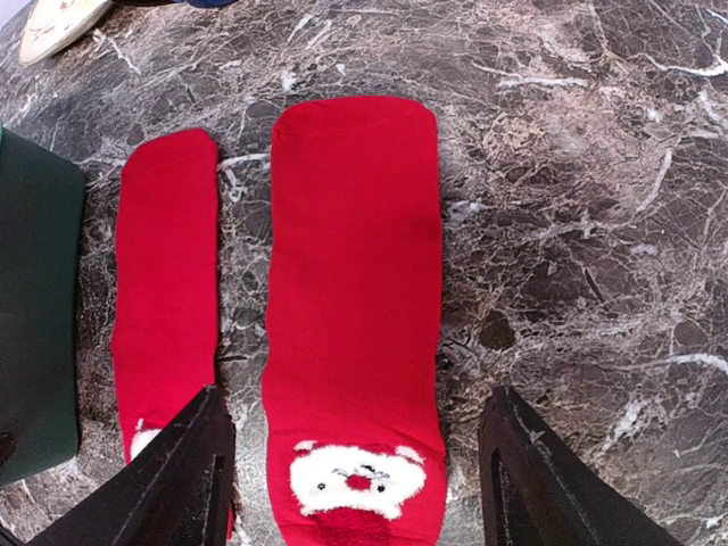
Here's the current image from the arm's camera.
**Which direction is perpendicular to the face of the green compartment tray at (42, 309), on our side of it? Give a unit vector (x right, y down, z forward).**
x=0.99, y=-0.02, z=-0.13

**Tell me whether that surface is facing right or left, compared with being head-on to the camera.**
right

